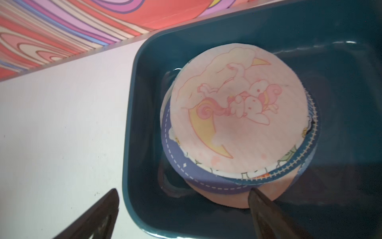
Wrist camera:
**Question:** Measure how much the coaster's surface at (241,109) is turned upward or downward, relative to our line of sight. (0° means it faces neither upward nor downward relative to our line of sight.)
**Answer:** 18° up

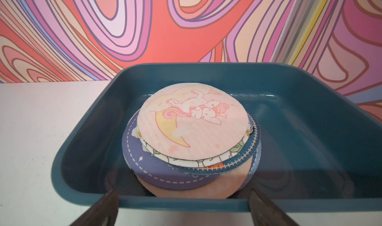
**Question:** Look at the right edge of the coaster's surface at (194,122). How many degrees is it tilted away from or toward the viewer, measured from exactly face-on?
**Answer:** 2° away

